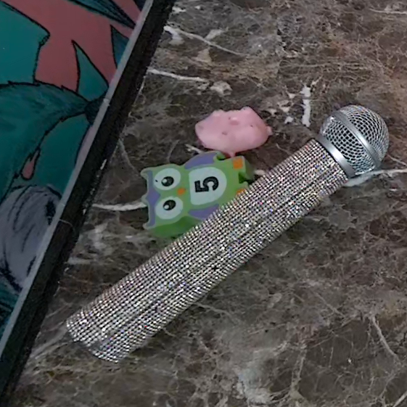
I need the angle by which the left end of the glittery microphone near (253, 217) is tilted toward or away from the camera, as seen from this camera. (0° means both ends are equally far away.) 4° away
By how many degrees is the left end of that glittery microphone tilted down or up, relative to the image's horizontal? 37° down
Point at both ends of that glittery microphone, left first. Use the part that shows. (84, 346) and (382, 119)
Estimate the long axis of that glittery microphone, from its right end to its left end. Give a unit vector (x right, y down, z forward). (-0.76, 0.64, 0.11)
